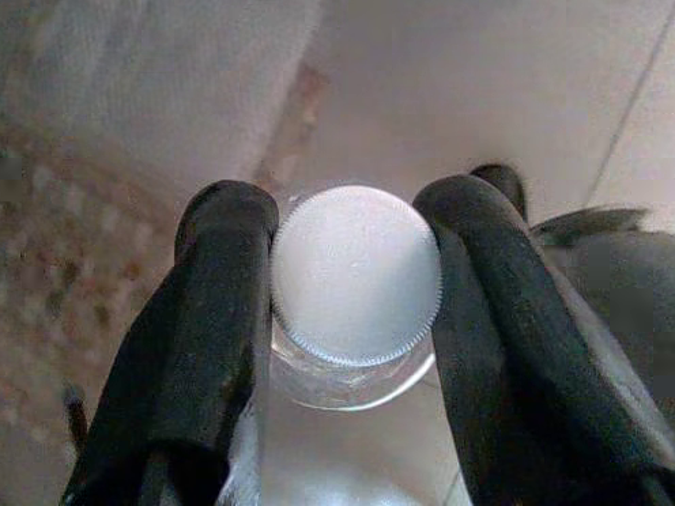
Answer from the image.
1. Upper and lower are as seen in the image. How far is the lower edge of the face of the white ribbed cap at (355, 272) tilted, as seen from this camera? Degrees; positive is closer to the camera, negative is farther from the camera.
4
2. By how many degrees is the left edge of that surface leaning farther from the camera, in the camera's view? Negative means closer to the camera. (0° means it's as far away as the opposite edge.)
-2
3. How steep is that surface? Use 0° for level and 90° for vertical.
22 degrees
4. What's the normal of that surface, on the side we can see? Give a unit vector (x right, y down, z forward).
x=0.00, y=-0.11, z=-0.99
